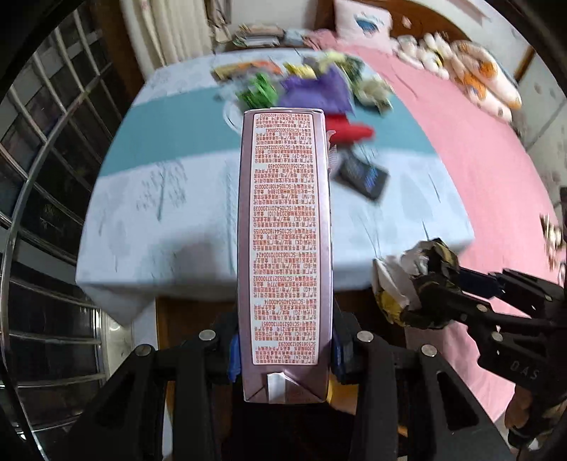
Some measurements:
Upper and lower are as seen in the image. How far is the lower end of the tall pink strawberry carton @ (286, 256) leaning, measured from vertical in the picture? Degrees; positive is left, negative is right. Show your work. Ends: lower (286, 404); upper (285, 107)
Result: 0
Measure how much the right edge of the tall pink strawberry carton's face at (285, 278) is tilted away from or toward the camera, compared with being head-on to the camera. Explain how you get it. Normal (right, down, forward): x=0.01, y=-0.12, z=-0.99
Result: away from the camera by 1°
